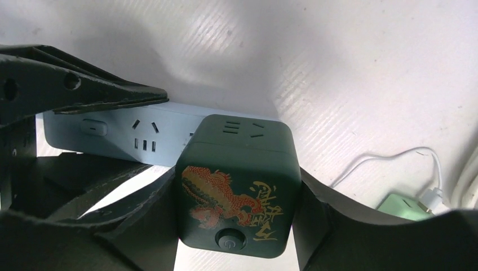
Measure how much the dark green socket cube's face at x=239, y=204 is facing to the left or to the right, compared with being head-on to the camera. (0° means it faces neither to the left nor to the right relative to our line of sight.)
to the left by 4°

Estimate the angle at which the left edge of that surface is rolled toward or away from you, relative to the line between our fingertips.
away from me by 3°

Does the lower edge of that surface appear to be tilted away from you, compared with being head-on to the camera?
yes

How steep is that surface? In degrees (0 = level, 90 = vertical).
4°

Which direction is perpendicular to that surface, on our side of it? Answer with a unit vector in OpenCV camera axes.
[-0.05, 0.38, -0.92]

